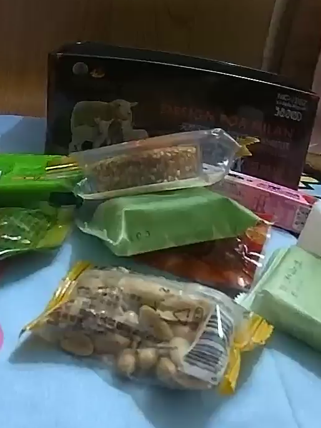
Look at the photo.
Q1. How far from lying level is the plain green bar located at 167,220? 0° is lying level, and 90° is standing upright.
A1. 9°.

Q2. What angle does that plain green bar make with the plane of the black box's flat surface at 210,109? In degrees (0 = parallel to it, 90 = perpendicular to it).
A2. 2°.

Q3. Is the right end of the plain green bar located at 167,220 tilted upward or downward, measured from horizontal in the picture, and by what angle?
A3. Upward by 4°.

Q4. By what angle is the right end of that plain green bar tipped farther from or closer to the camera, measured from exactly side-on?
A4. Farther from the camera by 11°.

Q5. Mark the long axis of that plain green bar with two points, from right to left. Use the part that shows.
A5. 259,215 and 75,229

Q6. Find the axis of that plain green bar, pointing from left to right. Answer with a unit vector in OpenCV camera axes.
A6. x=0.98, y=-0.08, z=0.17

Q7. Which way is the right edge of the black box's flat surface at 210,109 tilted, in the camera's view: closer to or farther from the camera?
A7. Farther from the camera.

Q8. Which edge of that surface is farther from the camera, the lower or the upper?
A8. The lower edge.

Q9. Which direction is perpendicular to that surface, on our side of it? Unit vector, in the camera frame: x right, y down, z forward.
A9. x=0.15, y=0.42, z=-0.89

